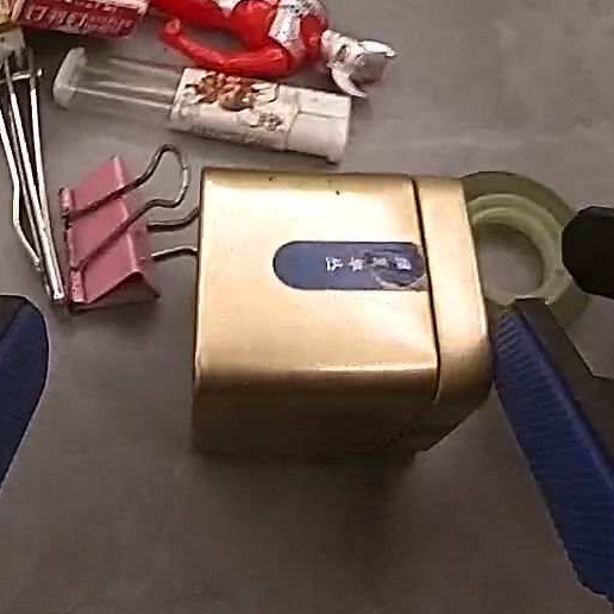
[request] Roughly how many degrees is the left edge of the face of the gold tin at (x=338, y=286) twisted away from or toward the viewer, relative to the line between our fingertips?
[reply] Toward by 5 degrees
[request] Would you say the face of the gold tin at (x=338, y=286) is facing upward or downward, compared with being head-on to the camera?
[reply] Up
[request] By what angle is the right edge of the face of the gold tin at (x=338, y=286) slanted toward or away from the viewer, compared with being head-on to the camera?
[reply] Away by 12 degrees
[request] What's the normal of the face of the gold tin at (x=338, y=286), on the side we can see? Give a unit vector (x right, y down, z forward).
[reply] (0.15, -0.41, -0.90)
